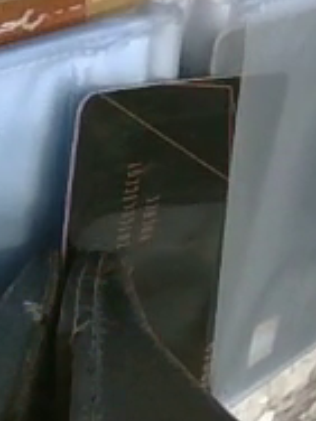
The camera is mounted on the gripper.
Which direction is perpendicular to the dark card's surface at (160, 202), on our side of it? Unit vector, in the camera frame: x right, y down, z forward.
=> x=0.68, y=0.38, z=-0.63
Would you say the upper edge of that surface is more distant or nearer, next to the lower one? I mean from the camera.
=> nearer
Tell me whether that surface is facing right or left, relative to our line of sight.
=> right
